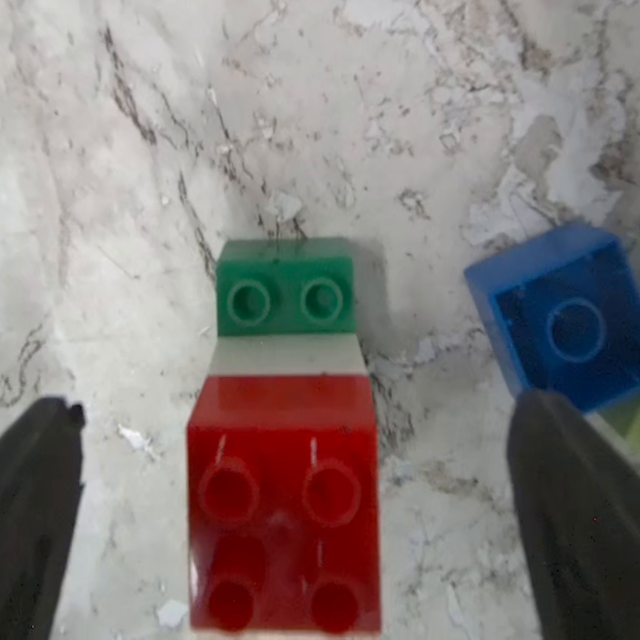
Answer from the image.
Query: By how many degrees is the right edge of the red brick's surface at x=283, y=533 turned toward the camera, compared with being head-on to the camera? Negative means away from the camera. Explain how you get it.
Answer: Normal (right, down, forward): [0.01, 0.30, -0.95]
Result: 3
